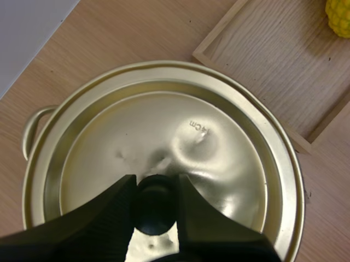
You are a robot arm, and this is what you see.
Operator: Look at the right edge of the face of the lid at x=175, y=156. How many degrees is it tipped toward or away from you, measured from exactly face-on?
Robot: Toward by 4°.
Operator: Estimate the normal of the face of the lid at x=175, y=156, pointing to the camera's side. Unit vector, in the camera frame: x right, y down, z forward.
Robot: x=-0.07, y=0.02, z=-1.00
